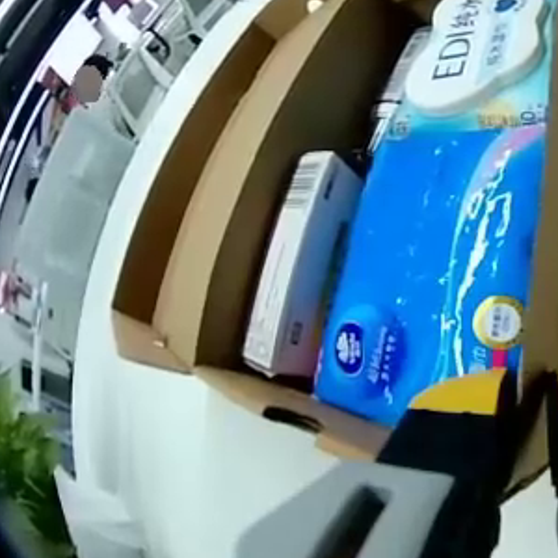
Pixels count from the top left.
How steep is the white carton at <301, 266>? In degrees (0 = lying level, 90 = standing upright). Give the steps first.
Ends: upper <336, 155>; lower <279, 379>
Axis, lower to upper (right, down, forward): [0.28, -0.95, 0.13]
Up: [-0.74, -0.31, -0.60]
Result: 1°.

